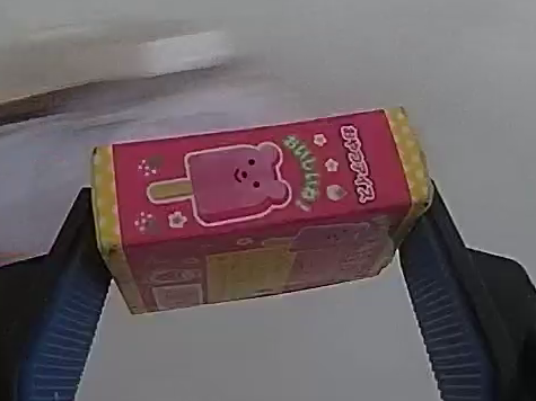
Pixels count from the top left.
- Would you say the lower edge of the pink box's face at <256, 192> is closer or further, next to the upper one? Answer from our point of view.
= Closer.
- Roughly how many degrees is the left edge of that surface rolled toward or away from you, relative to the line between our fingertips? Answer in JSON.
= {"direction": "toward", "degrees": 2}
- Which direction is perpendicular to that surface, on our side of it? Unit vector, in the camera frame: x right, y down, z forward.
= [0.07, -0.40, -0.91]
